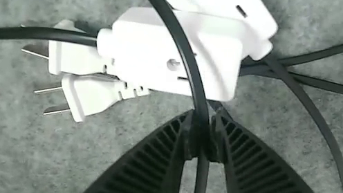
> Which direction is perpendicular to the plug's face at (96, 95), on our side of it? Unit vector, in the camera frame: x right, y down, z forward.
(0.08, 0.49, -0.87)
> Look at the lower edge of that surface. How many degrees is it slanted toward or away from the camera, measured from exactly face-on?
Away by 29 deg.
